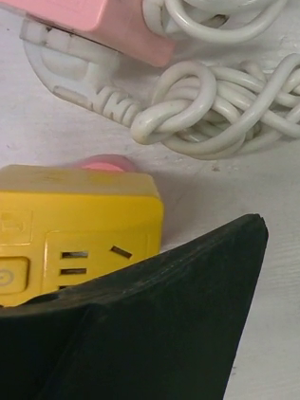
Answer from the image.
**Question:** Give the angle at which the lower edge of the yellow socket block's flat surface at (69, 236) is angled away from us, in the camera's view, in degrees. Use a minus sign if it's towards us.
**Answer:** 15

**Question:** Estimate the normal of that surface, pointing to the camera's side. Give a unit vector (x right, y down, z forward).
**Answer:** x=0.08, y=0.19, z=-0.98

